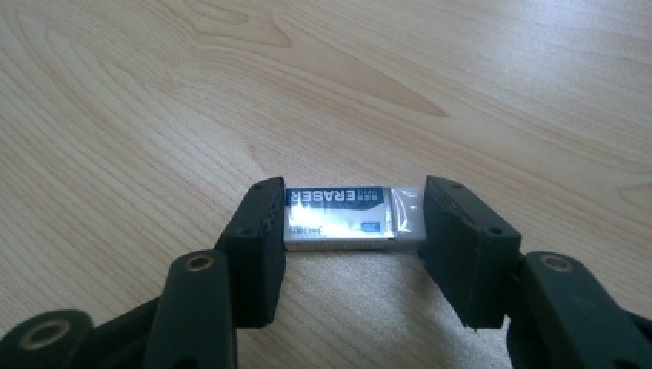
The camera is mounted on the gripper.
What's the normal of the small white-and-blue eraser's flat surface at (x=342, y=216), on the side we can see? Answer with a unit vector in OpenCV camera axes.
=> (-0.07, -0.29, -0.95)
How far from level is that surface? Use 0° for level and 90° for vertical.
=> 7 degrees
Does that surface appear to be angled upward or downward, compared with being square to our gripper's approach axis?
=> up
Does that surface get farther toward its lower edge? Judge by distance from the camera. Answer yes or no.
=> no
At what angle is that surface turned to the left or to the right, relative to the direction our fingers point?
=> left by 6 degrees
